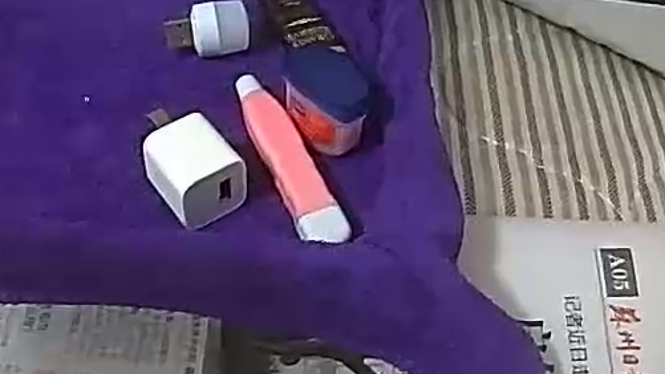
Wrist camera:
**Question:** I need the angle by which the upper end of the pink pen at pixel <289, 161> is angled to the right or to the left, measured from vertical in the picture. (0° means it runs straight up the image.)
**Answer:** to the left by 28°

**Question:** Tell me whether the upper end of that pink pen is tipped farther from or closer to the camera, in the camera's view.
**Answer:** farther from the camera

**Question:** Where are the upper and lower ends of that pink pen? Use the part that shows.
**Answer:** <243, 76> and <334, 247>

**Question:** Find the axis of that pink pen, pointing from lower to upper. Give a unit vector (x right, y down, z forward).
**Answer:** x=-0.41, y=-0.73, z=0.55

